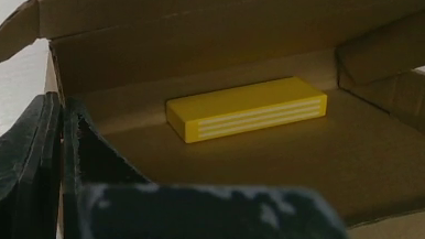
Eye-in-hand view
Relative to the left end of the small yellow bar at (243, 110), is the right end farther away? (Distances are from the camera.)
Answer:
yes
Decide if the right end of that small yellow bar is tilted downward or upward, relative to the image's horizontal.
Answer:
up
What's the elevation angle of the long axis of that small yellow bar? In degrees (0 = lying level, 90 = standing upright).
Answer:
2 degrees
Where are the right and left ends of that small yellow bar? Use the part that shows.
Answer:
(325, 93) and (168, 125)
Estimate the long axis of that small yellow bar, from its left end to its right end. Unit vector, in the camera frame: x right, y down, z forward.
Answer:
x=0.92, y=-0.21, z=0.34
